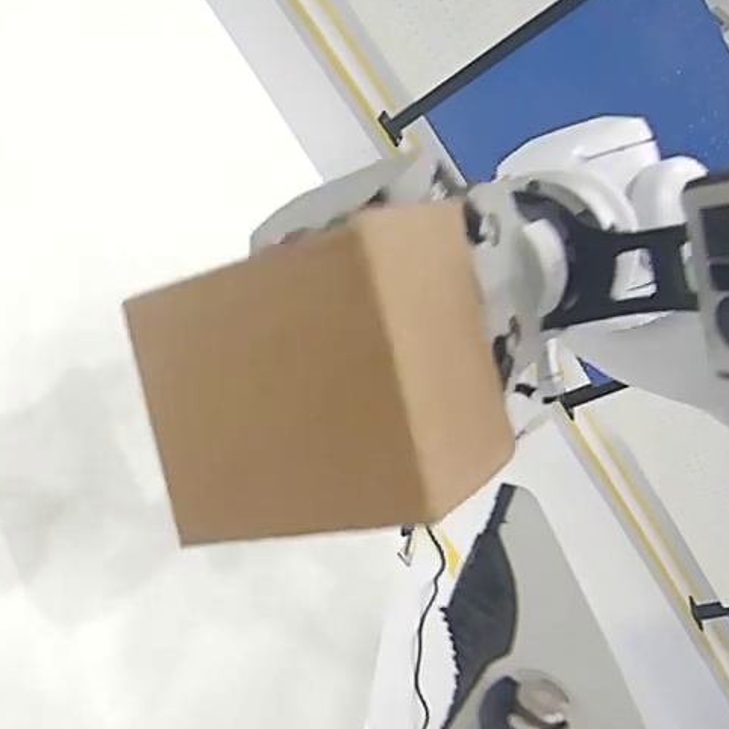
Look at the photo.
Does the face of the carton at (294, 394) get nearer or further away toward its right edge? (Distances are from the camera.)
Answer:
nearer
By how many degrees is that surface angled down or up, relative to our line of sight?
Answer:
15 degrees down
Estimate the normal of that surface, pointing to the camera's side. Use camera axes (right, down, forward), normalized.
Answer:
[-0.32, 0.20, -0.93]
